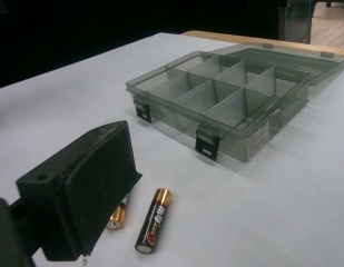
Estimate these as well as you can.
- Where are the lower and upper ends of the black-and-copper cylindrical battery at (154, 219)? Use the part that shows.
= (142, 252) and (165, 189)
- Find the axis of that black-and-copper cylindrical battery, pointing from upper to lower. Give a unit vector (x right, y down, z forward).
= [-0.26, 0.60, -0.75]
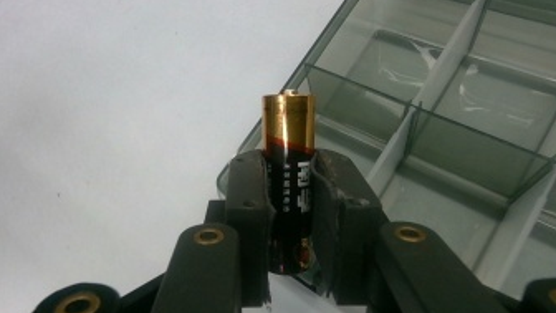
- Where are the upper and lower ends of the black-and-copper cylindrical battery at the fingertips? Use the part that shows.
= (287, 90) and (294, 274)
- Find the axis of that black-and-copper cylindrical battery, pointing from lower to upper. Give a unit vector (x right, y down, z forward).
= [-0.05, -0.99, -0.14]
